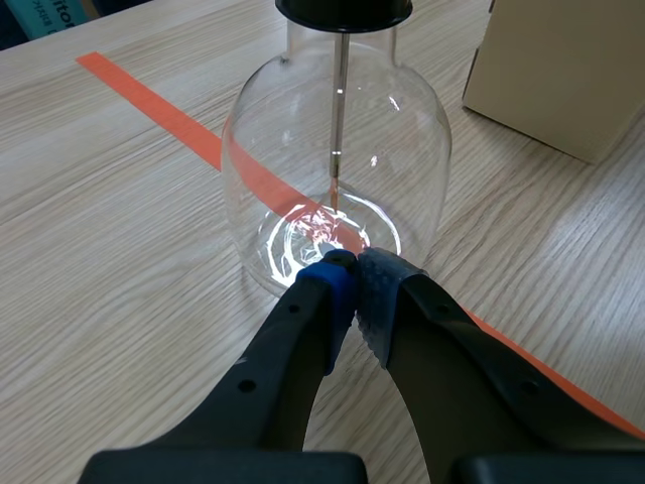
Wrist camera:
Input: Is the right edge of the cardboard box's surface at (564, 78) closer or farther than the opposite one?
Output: Closer
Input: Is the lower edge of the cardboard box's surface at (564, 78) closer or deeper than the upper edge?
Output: Deeper
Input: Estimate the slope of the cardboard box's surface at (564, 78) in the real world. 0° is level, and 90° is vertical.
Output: 89 deg
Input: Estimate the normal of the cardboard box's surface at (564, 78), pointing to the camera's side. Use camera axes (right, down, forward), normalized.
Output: [-0.67, 0.57, -0.46]
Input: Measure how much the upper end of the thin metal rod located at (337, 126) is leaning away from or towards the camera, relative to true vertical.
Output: Away from the camera by 17 deg
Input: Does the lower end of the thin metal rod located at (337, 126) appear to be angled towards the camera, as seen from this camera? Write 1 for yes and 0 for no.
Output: 0
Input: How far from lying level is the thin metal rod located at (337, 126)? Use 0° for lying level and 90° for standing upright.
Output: 72 deg
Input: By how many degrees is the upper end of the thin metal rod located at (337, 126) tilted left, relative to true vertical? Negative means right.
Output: -2
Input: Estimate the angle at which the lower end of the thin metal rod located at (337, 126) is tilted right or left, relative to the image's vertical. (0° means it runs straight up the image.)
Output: Left by 3 deg
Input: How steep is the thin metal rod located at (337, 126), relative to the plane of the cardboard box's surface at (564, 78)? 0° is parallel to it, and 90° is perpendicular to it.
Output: 14 deg
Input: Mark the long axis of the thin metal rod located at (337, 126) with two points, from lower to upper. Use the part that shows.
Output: (332, 210) and (342, 33)
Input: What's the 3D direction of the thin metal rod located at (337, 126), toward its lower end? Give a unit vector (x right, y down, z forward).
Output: [-0.03, 0.83, 0.56]
